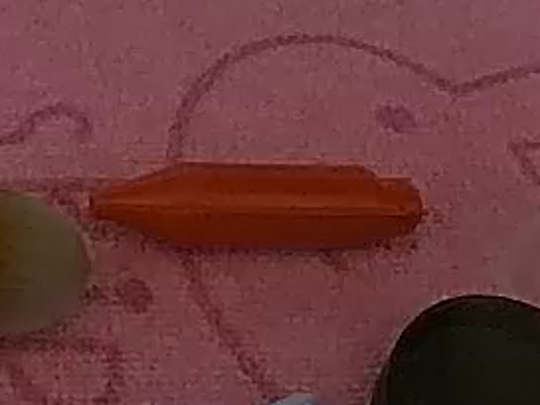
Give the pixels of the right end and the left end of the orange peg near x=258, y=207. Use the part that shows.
x=424, y=210 and x=91, y=205
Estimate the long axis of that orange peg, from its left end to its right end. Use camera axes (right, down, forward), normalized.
x=0.96, y=0.02, z=0.30
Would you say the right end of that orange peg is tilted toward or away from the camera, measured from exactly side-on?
Away from the camera.
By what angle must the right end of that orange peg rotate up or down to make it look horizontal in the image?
Turn it up by 1°.
